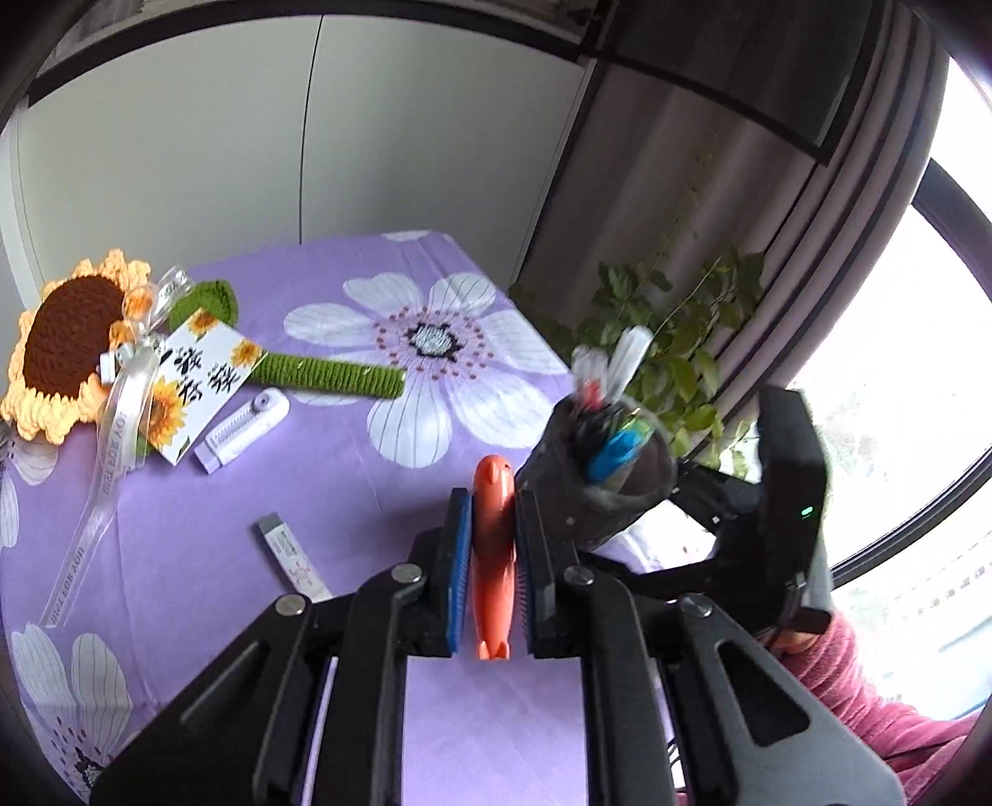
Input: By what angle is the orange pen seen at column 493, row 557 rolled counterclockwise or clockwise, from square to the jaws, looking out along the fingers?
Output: counterclockwise by 1 degree
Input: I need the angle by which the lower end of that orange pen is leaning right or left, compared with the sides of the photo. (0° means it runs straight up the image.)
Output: right by 1 degree
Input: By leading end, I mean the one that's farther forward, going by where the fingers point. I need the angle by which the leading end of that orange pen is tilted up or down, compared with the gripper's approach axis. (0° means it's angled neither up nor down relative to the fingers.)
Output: up by 52 degrees
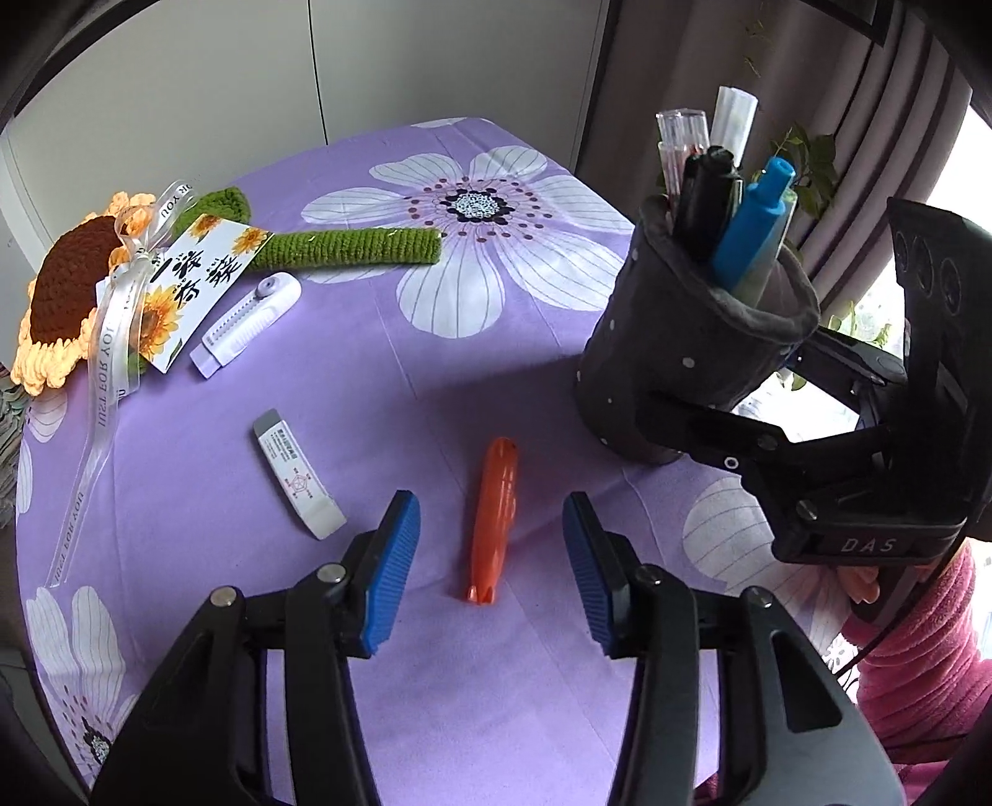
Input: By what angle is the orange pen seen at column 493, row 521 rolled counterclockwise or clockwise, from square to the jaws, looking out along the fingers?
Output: clockwise by 11 degrees
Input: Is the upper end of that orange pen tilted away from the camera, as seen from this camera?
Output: yep
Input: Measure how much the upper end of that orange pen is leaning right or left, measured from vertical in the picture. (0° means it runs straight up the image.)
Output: right by 9 degrees
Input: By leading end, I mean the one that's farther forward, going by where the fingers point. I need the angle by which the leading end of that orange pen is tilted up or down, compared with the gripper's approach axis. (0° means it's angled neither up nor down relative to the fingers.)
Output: up by 49 degrees
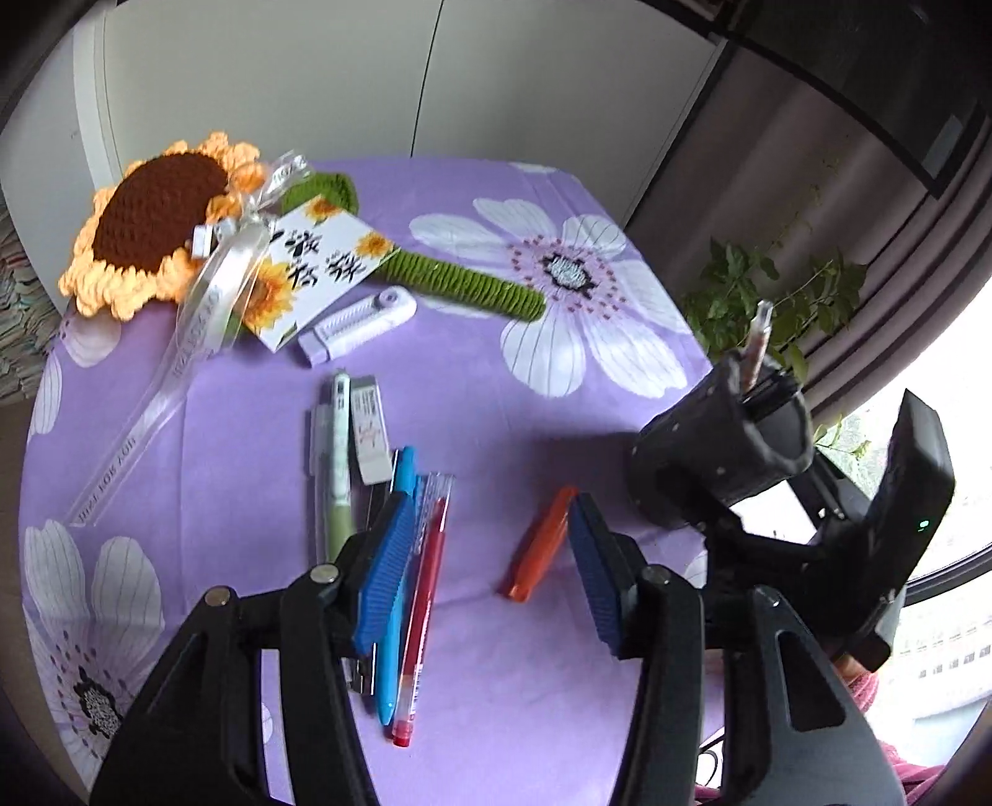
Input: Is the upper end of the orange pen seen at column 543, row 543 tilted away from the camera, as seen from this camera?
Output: yep
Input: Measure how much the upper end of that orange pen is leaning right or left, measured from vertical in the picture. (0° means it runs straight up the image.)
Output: right by 26 degrees
